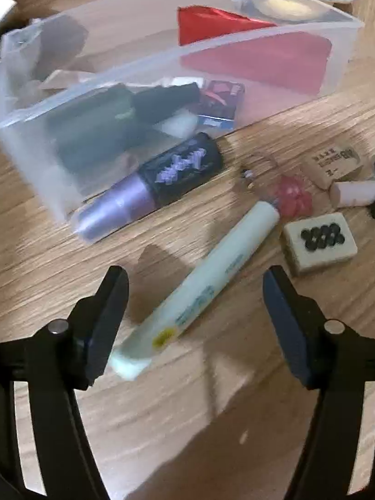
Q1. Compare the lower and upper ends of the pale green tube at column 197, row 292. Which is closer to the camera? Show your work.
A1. Ends: lower column 115, row 374; upper column 273, row 205
Axis, upper to lower (right, down, forward): x=-0.67, y=0.68, z=-0.29
Result: Lower.

